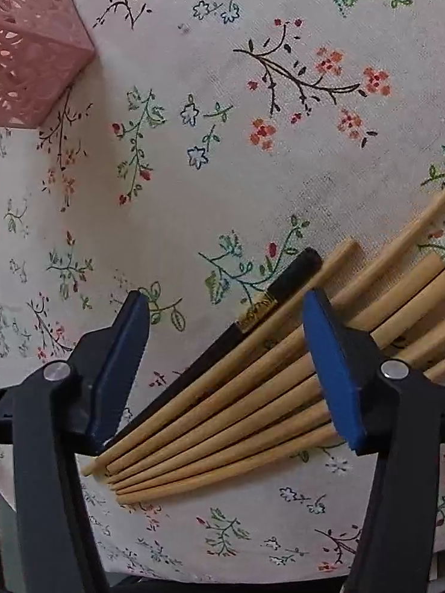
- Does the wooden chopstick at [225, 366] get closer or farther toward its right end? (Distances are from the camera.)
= closer
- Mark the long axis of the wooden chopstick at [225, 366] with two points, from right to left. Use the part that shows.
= [356, 242] and [84, 474]
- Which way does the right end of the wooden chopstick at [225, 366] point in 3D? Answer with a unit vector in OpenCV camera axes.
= [0.60, -0.64, -0.49]
